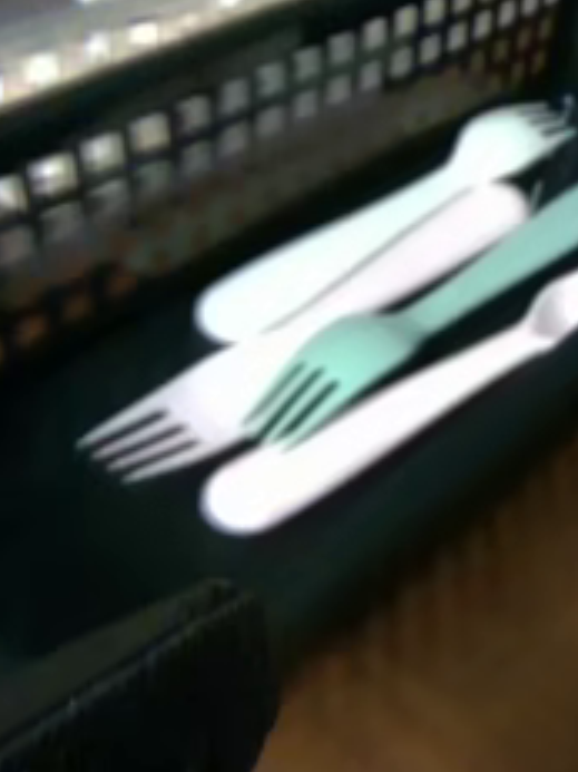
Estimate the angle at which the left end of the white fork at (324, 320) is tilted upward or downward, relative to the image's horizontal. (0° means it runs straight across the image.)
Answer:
34 deg down
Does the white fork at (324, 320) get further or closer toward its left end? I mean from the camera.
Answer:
closer
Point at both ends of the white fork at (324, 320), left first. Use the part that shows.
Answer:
(103, 471) and (518, 188)
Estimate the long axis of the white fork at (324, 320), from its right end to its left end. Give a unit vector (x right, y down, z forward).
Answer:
x=-0.74, y=0.56, z=-0.38
